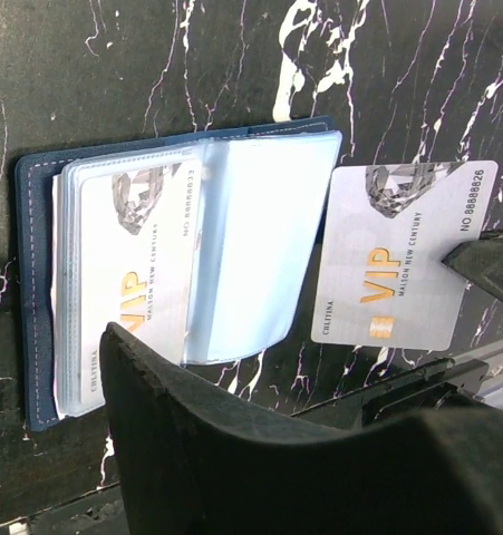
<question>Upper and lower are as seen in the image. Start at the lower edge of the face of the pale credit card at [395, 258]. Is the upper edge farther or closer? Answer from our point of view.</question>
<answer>closer</answer>
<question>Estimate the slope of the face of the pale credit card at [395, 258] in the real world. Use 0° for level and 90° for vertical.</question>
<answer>49°</answer>
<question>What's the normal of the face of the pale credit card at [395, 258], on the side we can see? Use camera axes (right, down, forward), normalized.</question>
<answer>[0.05, 0.40, -0.92]</answer>
